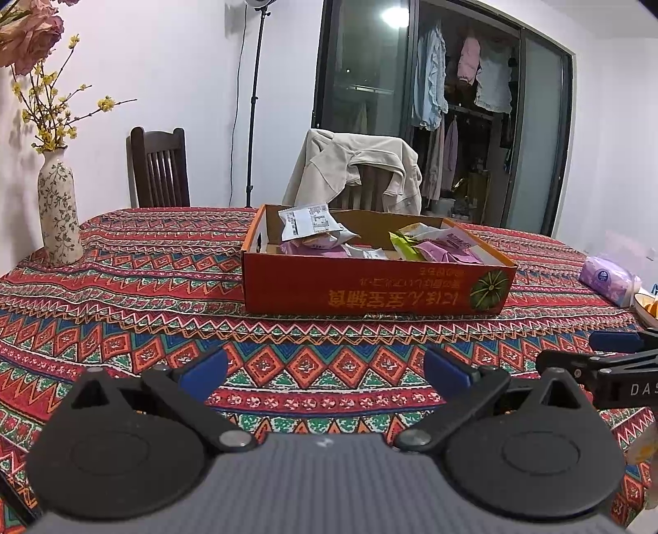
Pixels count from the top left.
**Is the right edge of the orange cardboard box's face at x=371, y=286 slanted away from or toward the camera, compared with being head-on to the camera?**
Away.

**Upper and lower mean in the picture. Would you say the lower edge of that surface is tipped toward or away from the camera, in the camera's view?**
Away.

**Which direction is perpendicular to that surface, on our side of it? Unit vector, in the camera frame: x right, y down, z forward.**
x=0.10, y=0.45, z=-0.89

